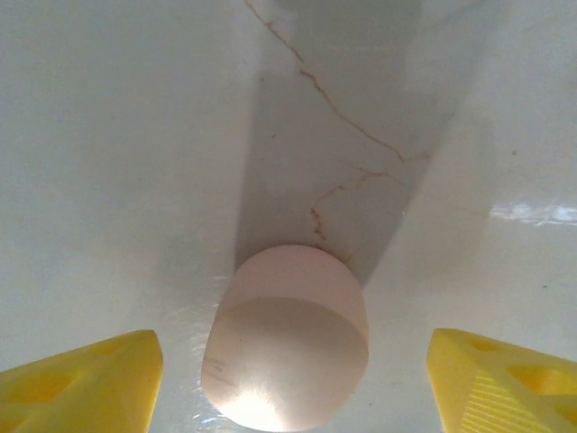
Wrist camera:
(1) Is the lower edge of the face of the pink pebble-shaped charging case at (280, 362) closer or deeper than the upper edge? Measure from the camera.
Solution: Deeper
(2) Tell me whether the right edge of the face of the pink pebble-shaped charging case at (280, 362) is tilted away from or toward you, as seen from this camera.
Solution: Toward me
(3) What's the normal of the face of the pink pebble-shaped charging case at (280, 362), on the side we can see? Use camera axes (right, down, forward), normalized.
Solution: (-0.11, 0.39, -0.91)
